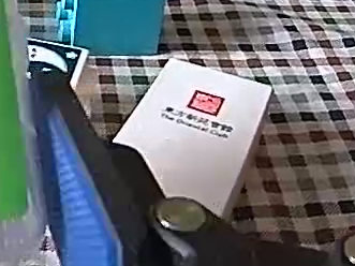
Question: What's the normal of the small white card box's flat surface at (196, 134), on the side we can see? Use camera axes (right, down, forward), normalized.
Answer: x=0.17, y=-0.75, z=-0.64

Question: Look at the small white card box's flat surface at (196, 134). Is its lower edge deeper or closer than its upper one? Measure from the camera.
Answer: Closer.

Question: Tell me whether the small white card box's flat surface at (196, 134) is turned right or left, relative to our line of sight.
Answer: Right.

